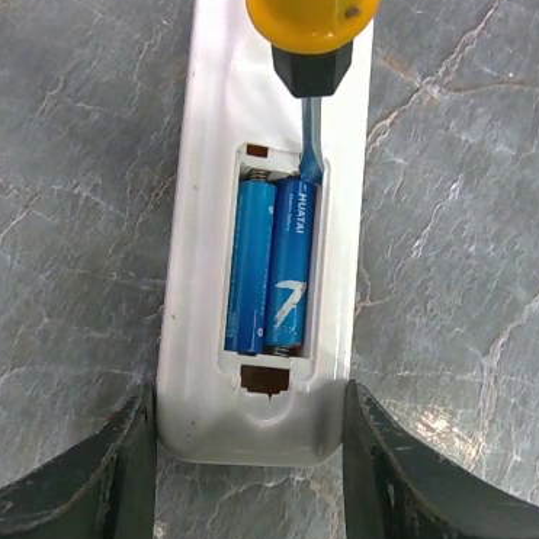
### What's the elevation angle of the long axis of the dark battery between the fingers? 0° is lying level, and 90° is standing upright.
1 deg.

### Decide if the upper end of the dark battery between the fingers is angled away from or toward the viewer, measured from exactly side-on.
Away.

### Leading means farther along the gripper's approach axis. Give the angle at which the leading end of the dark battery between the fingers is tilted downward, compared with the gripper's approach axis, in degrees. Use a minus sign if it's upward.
-37

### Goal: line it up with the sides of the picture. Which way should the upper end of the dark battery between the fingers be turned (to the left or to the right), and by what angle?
Turn it 5 deg left.

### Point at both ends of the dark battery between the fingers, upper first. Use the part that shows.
column 259, row 170 and column 242, row 353

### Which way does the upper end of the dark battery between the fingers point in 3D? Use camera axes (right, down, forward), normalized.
(0.09, -0.98, 0.16)

